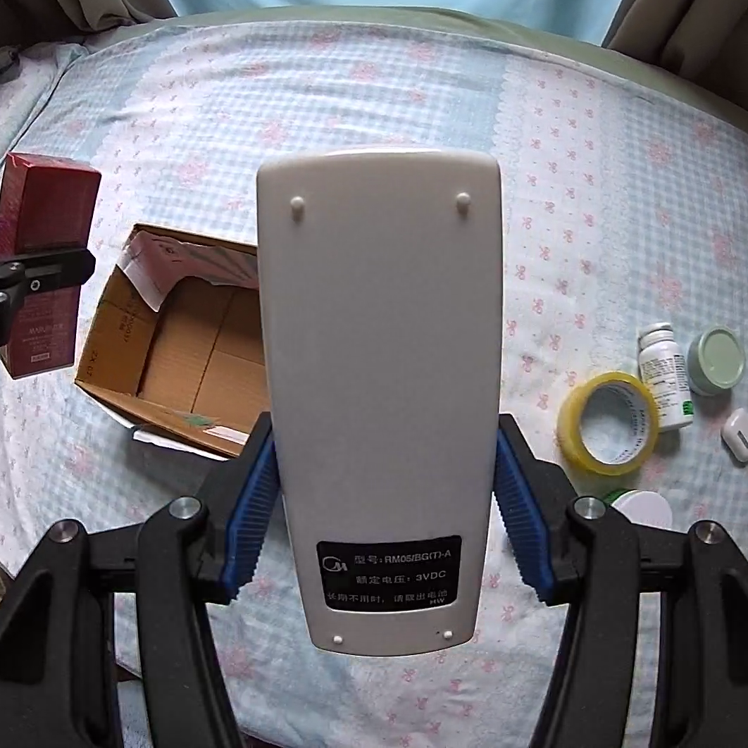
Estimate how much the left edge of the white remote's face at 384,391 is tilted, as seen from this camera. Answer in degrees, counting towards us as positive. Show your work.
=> Normal (right, down, forward): x=0.00, y=0.22, z=-0.98
Result: 1
